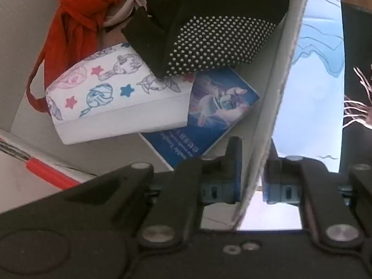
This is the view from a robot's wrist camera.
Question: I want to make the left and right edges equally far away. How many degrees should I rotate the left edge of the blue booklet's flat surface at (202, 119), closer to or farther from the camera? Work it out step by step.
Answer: Normal (right, down, forward): [-0.08, 0.05, -1.00]
Result: Turn it closer to the camera by 2 deg.

